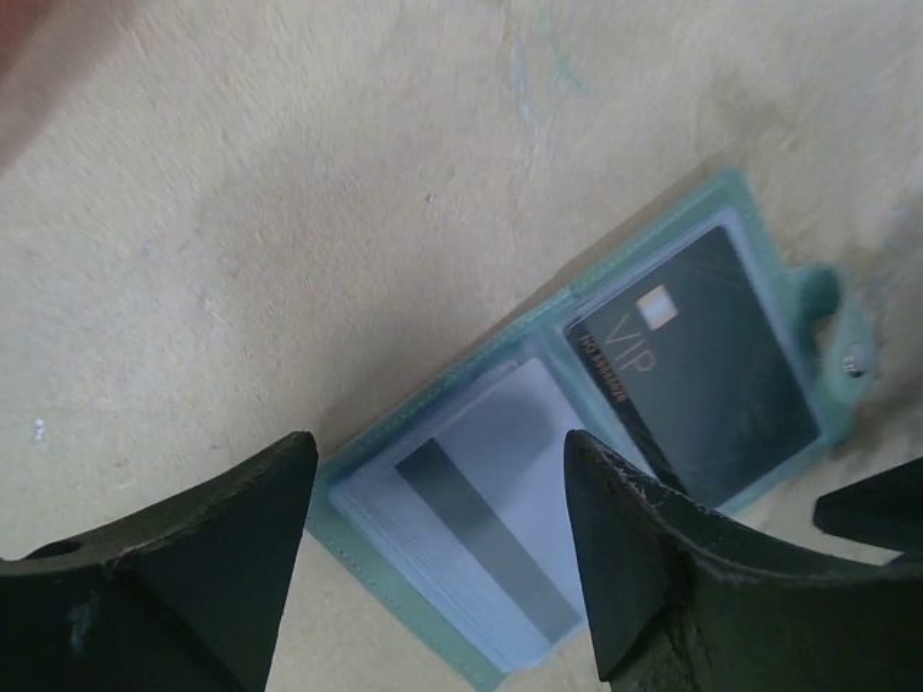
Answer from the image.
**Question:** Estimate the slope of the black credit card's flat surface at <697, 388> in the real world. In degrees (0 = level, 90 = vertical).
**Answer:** 2 degrees

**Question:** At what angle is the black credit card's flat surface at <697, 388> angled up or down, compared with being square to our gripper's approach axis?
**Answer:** 32 degrees up

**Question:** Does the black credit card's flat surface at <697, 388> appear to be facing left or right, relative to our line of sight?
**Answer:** right

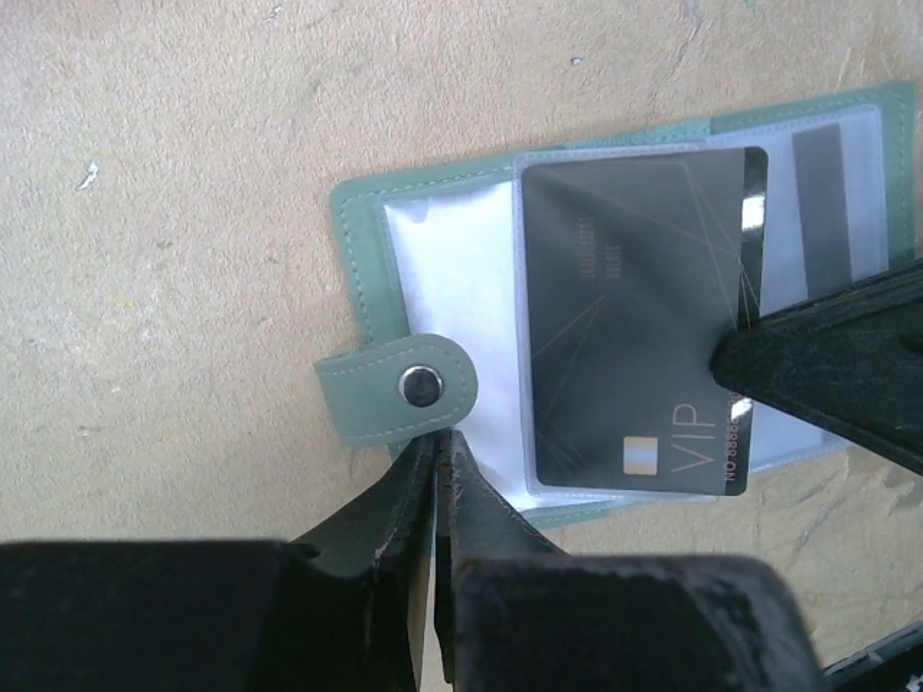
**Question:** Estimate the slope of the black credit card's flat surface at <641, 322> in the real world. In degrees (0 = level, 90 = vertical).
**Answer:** 25 degrees

